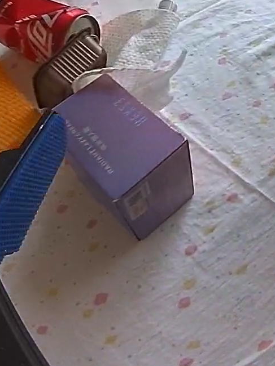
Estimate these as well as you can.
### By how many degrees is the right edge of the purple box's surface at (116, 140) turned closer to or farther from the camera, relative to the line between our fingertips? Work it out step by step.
Normal (right, down, forward): x=-0.20, y=-0.41, z=-0.89
Line between the fingertips: x=0.99, y=0.03, z=-0.13
Result: 6 degrees closer

